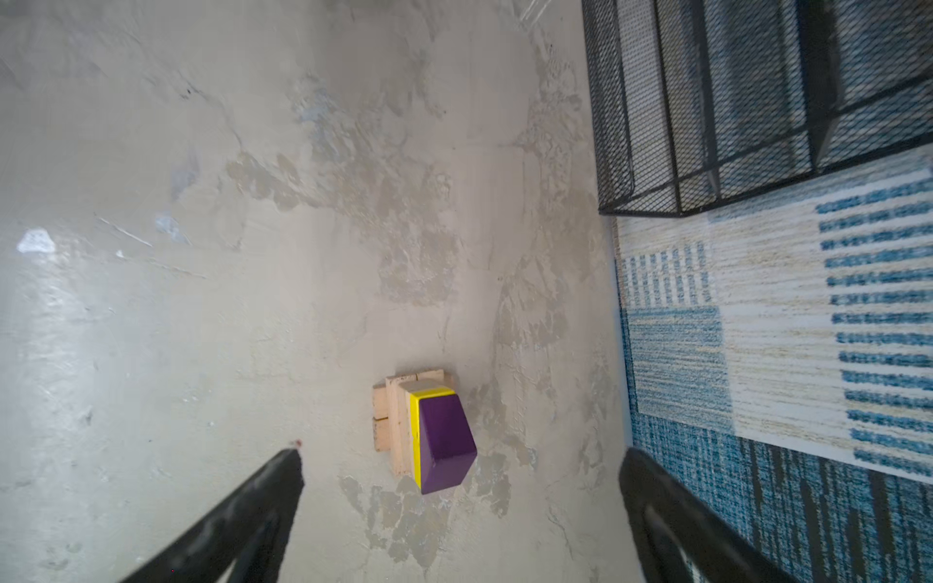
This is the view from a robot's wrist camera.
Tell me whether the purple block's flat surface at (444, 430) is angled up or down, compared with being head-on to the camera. up
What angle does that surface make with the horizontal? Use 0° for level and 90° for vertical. 43 degrees
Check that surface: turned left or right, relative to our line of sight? right
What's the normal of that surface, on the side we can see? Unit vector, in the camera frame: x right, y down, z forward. x=0.21, y=-0.75, z=-0.63
